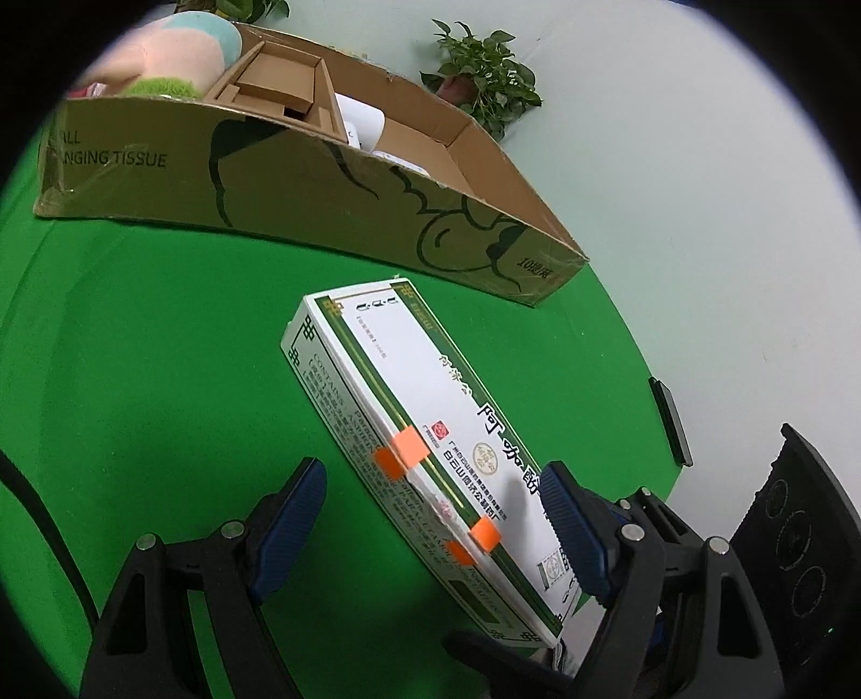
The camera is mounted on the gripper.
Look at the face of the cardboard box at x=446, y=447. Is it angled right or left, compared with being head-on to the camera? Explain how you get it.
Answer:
Normal (right, down, forward): [0.54, -0.52, -0.66]
Result: right
